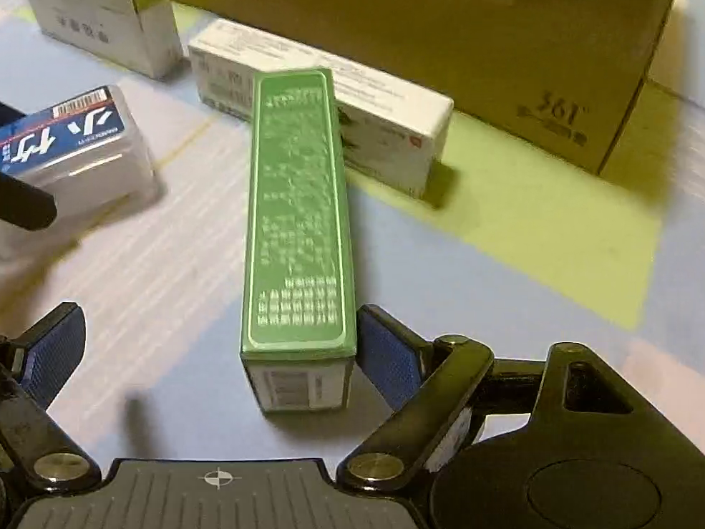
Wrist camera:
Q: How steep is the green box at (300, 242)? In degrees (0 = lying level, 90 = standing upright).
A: 3 degrees.
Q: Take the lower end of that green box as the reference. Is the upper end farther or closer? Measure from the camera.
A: Farther.
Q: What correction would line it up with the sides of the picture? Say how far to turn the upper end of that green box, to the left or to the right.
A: 0 degrees.
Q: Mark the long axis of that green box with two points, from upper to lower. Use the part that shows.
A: (298, 67) and (296, 415)
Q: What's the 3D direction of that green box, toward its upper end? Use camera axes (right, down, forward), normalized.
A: x=-0.05, y=-0.84, z=0.54
